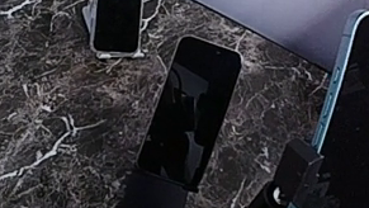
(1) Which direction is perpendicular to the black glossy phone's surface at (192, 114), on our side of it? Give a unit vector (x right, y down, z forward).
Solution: (0.05, 0.08, -1.00)
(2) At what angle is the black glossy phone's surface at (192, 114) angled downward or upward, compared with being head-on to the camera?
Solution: Downward by 6 degrees.
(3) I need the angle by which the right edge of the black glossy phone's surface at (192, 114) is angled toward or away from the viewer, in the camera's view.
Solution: Away from the viewer by 4 degrees.
